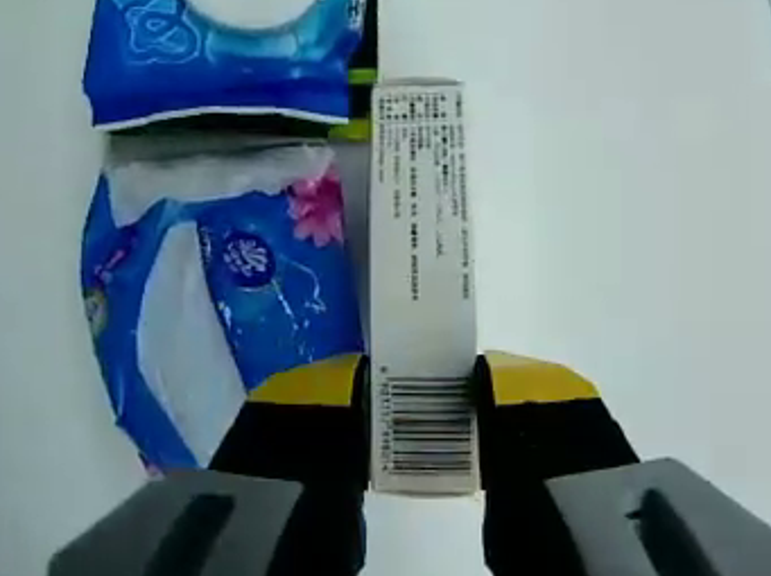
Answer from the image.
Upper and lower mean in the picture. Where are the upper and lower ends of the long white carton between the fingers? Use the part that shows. (420, 79) and (425, 497)
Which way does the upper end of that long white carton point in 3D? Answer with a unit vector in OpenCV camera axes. (0.01, -0.99, 0.13)
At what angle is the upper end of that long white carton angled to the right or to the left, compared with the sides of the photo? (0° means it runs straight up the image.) 1 degree left
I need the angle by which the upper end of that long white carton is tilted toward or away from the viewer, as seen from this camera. 9 degrees away
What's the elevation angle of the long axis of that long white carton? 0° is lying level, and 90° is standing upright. 14 degrees
